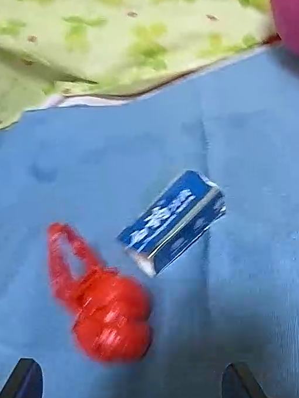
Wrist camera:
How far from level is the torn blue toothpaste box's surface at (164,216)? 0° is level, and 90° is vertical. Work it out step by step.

Normal (right, down, forward): [-0.48, -0.66, -0.58]
Up: [-0.47, -0.71, -0.53]
Result: 4°

